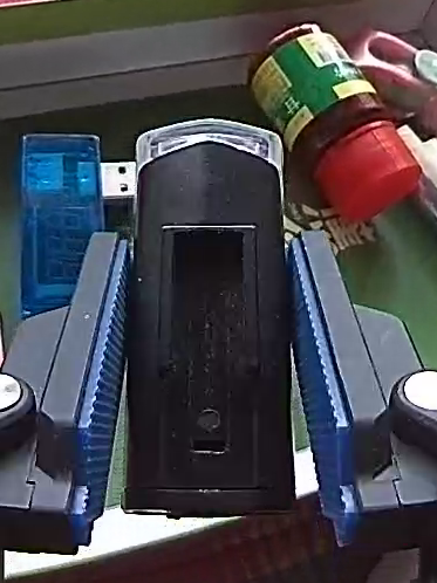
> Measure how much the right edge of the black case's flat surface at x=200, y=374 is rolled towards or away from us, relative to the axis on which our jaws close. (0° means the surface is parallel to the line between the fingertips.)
0°
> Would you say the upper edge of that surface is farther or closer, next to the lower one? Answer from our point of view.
farther
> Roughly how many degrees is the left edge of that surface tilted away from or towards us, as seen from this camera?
0°
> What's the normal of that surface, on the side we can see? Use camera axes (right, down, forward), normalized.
(0.03, -0.26, -0.97)
